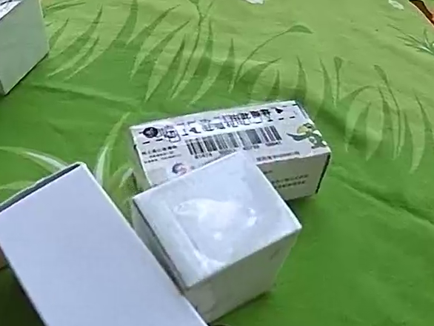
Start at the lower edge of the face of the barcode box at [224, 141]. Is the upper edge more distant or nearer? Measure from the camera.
More distant

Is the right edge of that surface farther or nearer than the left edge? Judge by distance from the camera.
Farther

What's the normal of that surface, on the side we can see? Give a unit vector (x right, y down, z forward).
x=0.09, y=-0.67, z=-0.74

